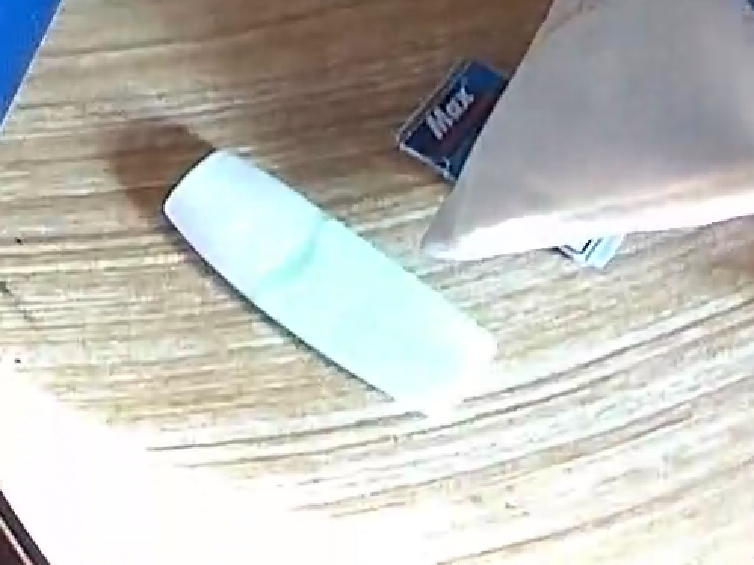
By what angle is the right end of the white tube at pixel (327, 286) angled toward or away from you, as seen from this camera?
3 degrees toward
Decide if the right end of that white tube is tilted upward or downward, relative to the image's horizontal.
Down
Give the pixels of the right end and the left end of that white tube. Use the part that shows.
(474, 389) and (188, 170)
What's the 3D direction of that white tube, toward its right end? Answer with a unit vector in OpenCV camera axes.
(0.78, 0.63, -0.02)
